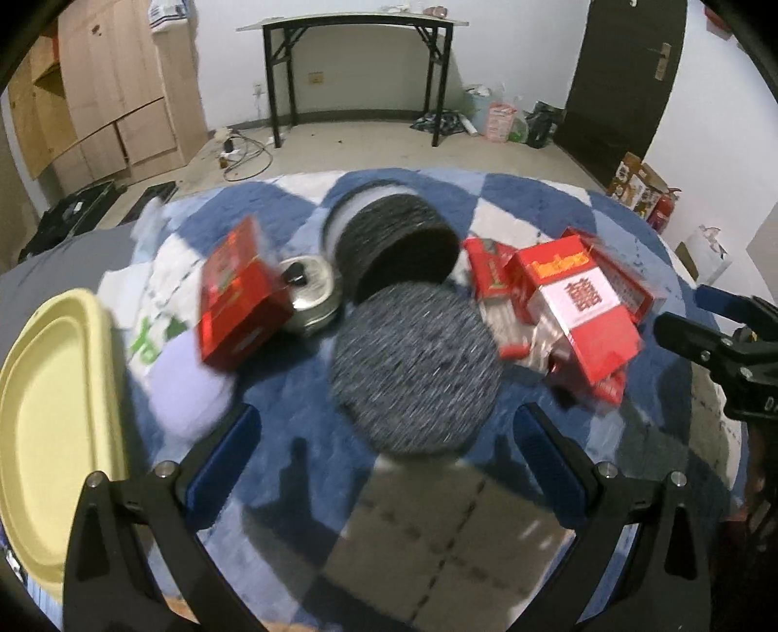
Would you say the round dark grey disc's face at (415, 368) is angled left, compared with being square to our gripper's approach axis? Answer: yes
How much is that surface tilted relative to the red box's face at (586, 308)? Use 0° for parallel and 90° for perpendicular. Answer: 13°
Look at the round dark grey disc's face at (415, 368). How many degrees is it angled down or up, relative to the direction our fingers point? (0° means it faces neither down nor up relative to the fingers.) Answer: up by 30°
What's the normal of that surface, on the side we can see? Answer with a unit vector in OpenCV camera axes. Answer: [-0.14, -0.26, -0.96]
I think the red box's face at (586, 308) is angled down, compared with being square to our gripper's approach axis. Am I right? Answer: no
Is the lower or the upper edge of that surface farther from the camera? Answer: upper
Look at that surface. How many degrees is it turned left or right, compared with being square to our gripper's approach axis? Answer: left by 7°
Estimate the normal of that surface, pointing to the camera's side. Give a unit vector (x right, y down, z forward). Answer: [-0.07, -0.46, -0.89]
